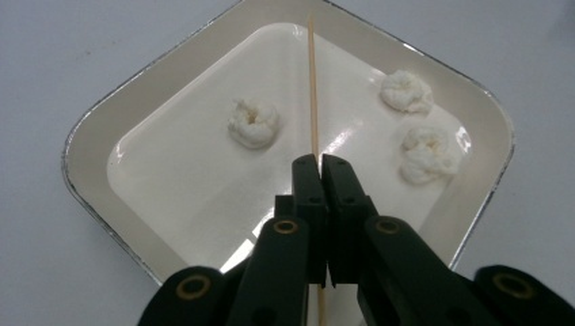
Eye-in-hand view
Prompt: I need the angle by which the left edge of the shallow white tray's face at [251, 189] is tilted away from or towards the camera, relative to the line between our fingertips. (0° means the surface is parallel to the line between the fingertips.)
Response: Towards by 1°

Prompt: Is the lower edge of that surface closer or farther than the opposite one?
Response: Closer

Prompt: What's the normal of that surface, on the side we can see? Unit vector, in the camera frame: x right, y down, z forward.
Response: (0.02, -0.42, -0.91)

